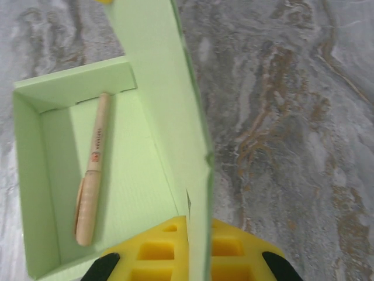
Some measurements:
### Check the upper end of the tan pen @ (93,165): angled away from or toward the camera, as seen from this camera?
away

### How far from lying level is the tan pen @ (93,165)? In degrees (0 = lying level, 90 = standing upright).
4 deg

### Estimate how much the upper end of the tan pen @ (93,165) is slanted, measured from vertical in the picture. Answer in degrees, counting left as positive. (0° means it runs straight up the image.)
-10

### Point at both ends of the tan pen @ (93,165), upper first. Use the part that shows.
(106,93) and (80,245)

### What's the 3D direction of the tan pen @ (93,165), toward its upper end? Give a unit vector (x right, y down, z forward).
(0.02, -0.93, 0.37)

